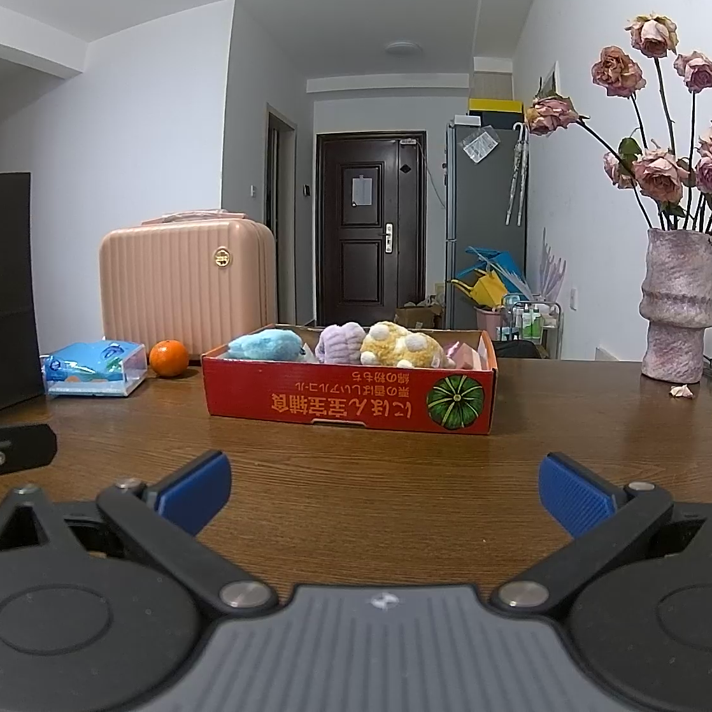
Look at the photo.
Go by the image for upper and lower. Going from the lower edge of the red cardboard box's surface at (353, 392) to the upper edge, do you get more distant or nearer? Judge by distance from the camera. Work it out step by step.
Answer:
Normal (right, down, forward): [-0.21, 0.28, -0.94]
Result: Nearer.
